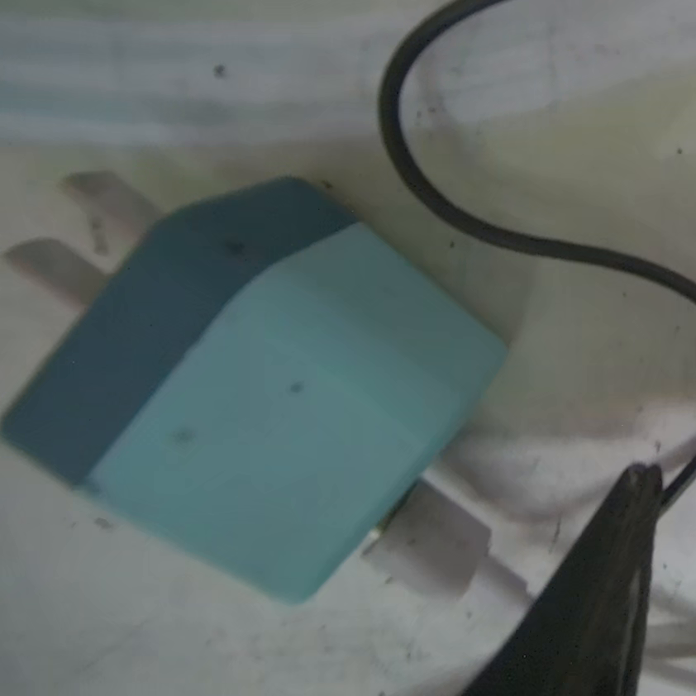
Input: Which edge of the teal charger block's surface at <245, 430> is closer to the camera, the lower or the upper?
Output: Upper.
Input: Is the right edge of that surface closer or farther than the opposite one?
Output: Closer.
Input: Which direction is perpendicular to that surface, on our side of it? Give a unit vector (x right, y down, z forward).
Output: [-0.44, 0.46, -0.77]
